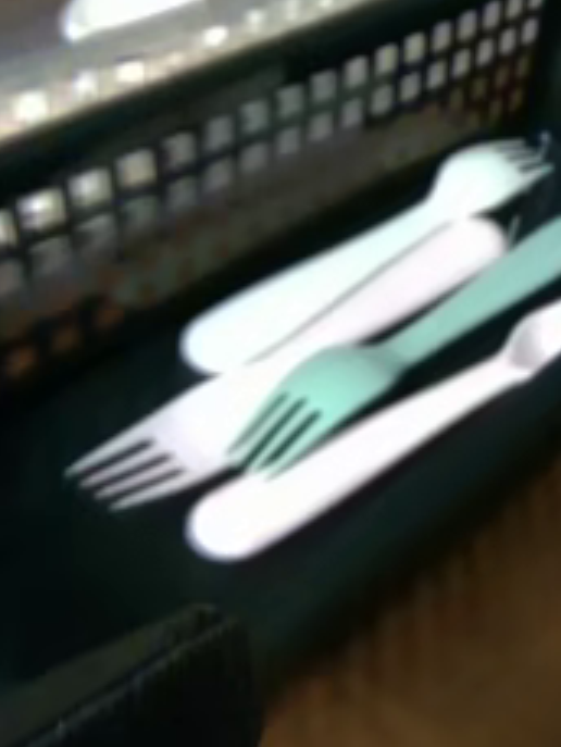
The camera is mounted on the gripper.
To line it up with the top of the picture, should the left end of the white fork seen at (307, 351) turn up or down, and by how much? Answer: Turn it up by 34 deg
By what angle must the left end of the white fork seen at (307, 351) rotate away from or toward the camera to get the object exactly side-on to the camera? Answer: Turn it away from the camera by 27 deg
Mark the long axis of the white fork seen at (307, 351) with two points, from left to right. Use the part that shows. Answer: (91, 499) and (496, 222)
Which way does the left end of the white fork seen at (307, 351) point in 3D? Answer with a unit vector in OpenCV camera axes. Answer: [-0.74, 0.54, -0.40]
